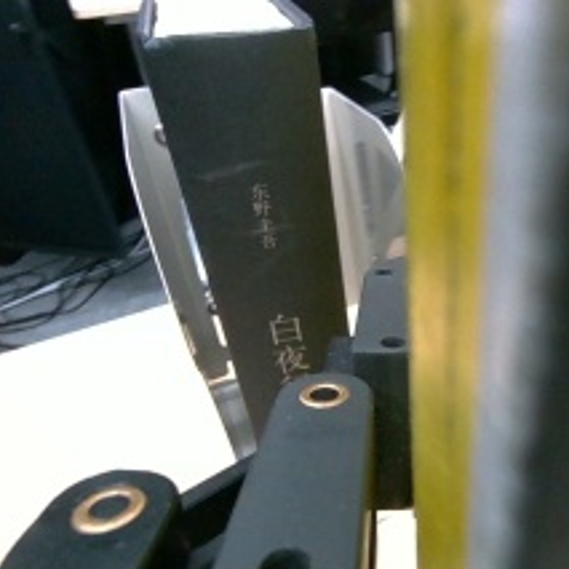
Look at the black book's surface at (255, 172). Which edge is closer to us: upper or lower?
The upper edge.
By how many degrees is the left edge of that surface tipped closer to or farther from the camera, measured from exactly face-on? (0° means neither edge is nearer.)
Farther from the camera by 3°.
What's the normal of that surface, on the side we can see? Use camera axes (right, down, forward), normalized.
(-0.01, 0.48, -0.88)
